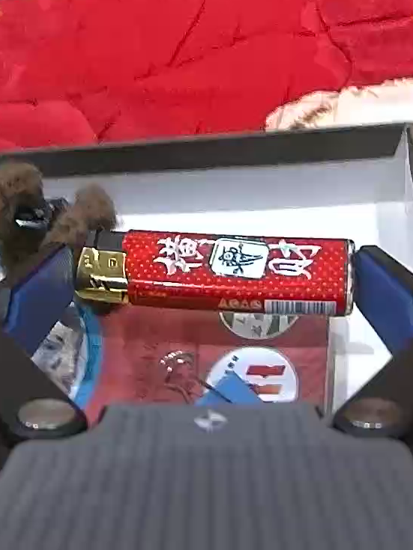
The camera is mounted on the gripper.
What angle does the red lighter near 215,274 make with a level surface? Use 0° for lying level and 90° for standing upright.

14°

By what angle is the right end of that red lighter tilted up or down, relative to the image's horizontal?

5° down

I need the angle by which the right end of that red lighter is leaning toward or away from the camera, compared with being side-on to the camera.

3° toward

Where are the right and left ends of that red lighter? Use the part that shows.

353,284 and 77,258

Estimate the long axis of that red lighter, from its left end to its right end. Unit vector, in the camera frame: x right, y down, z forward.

[0.99, 0.10, -0.07]

